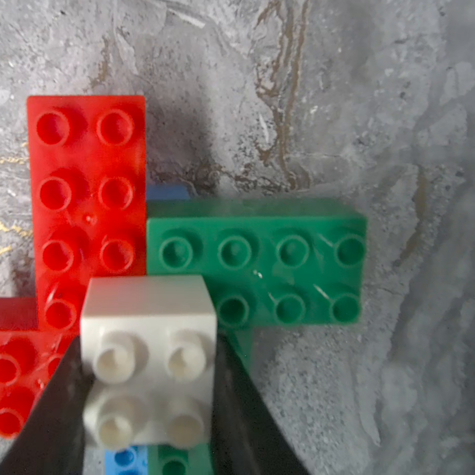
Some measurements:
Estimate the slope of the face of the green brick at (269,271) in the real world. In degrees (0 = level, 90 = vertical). 5 degrees
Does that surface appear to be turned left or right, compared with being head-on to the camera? right
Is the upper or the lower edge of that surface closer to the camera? upper
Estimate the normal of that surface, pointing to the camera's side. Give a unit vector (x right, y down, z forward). (0.26, 0.30, -0.92)
